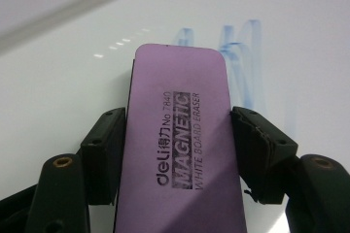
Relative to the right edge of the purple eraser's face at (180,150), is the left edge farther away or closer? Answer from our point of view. Closer
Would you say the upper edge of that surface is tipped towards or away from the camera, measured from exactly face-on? Away
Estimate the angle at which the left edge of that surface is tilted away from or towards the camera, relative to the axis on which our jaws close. 3 deg towards
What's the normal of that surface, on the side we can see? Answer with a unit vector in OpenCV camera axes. [0.13, -0.42, -0.90]
